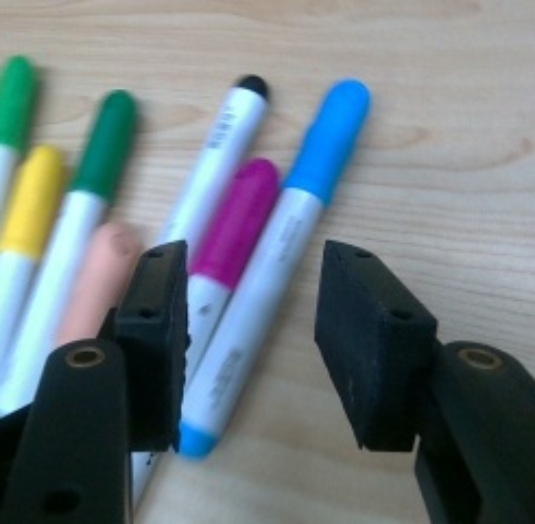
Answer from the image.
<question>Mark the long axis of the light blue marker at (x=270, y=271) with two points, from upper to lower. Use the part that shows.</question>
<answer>(x=357, y=81) and (x=184, y=455)</answer>
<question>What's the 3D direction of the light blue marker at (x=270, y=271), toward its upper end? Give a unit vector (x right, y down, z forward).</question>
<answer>x=0.40, y=-0.88, z=0.25</answer>
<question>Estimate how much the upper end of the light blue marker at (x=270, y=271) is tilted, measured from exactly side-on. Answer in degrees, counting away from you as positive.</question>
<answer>16</answer>
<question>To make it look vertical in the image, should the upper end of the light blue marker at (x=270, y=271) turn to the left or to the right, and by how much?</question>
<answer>turn it to the left by 25 degrees</answer>
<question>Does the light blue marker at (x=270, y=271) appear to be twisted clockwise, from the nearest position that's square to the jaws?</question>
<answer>yes</answer>
